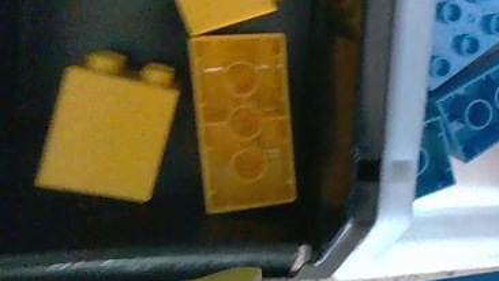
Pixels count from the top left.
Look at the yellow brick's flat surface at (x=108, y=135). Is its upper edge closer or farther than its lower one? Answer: Closer.
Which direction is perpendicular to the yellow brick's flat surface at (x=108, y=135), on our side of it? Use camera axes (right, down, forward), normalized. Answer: (0.08, 0.19, -0.98)
